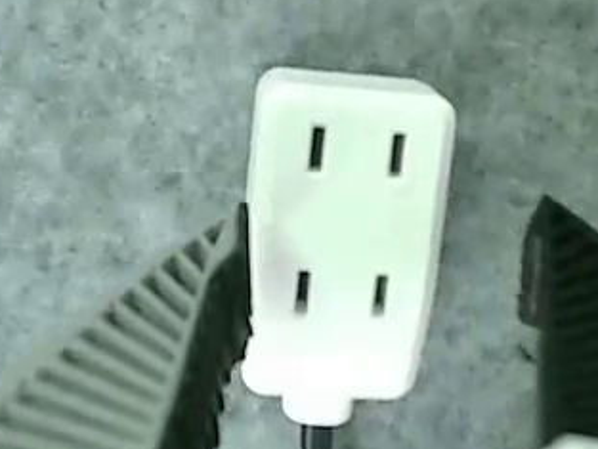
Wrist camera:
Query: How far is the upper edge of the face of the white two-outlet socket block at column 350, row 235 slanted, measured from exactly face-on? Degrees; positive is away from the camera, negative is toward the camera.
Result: -20
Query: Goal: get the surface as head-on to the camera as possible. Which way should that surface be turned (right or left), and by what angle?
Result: turn it 4° left
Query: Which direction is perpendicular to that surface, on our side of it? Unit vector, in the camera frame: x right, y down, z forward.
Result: x=0.01, y=0.32, z=-0.95
